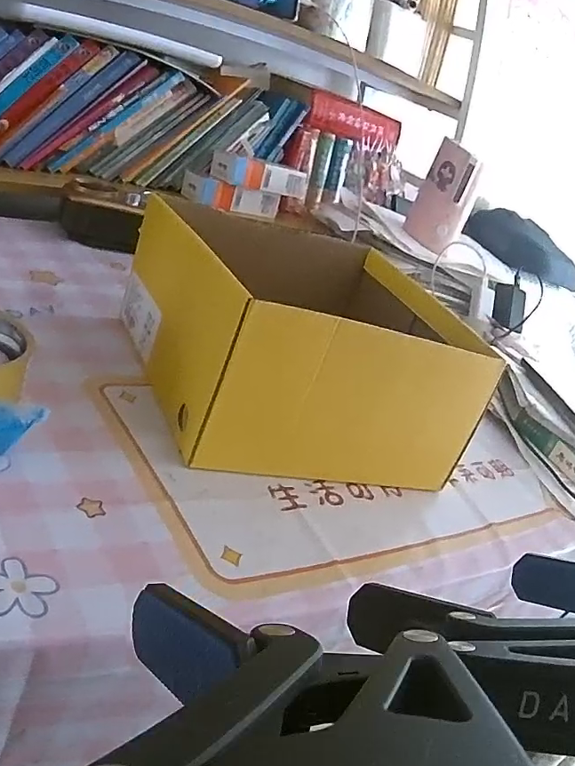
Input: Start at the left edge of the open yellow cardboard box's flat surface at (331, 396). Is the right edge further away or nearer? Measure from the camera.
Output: further away
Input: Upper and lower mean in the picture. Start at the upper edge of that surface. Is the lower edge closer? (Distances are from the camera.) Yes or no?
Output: no
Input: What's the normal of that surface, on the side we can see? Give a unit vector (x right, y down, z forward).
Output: x=0.36, y=0.53, z=-0.77
